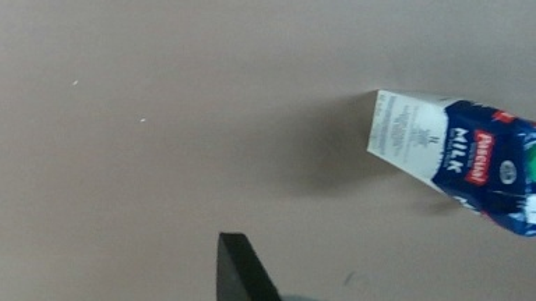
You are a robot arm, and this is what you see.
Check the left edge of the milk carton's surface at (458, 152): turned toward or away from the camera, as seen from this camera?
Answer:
away from the camera
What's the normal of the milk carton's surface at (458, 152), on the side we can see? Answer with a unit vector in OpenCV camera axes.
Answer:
x=-0.91, y=-0.04, z=-0.42
